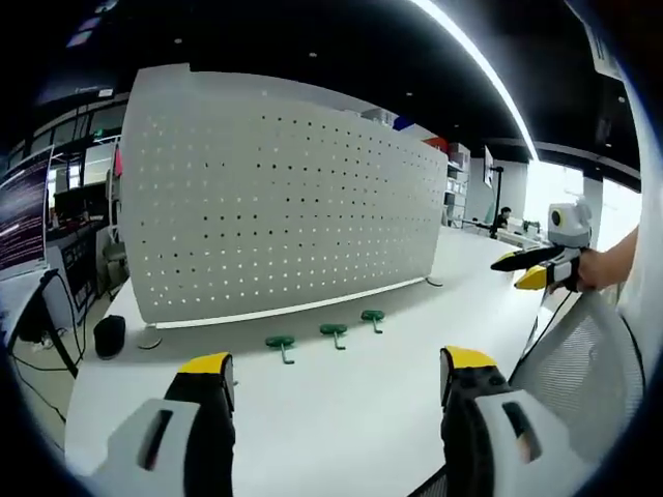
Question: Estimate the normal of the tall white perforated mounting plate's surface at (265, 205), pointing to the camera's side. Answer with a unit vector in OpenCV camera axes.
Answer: x=0.50, y=0.28, z=-0.82

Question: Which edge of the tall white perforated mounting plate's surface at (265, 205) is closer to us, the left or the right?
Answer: Left.

